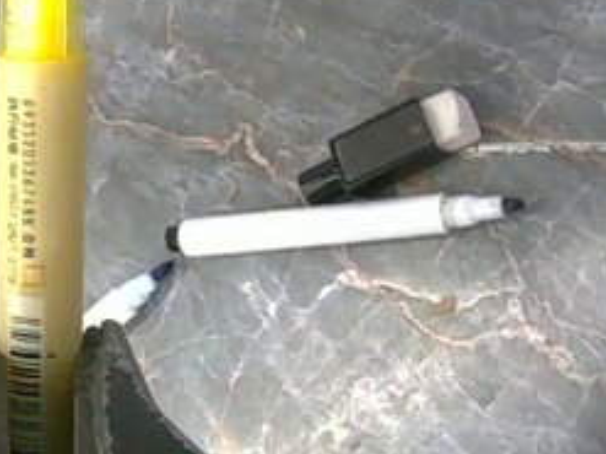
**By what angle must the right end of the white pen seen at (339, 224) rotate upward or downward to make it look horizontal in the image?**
turn it 6 deg downward

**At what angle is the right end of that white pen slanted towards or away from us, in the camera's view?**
23 deg towards us

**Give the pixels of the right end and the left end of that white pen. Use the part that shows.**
(524, 205) and (167, 241)

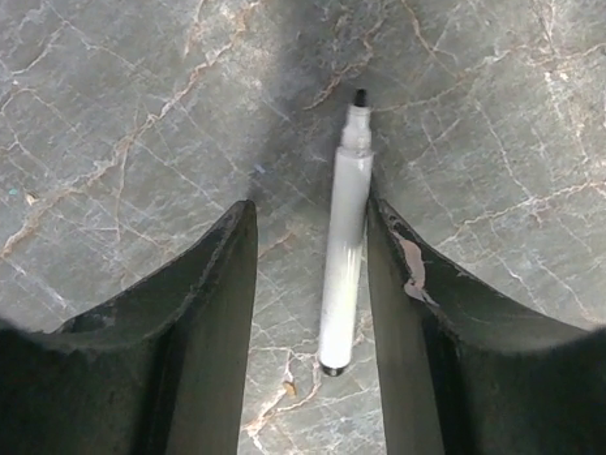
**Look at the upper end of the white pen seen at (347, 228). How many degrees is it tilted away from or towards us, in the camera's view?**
34 deg towards us

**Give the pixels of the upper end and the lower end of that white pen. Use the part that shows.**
(361, 89) and (332, 376)

